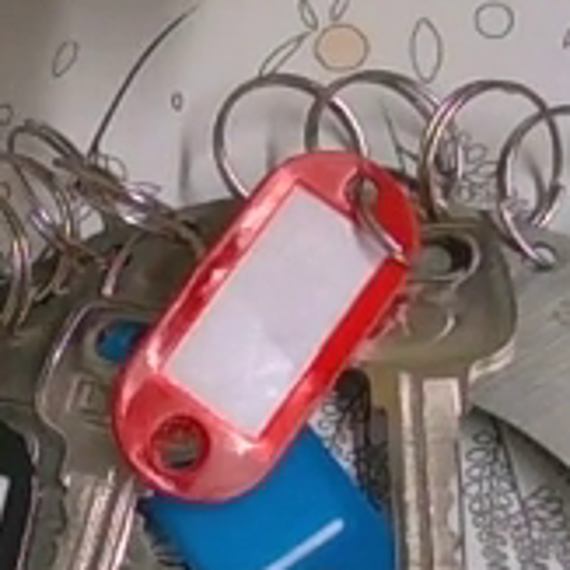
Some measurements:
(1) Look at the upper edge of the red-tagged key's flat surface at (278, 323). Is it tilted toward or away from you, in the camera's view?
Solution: Away.
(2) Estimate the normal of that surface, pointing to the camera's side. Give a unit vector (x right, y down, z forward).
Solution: [0.10, -0.25, -0.96]
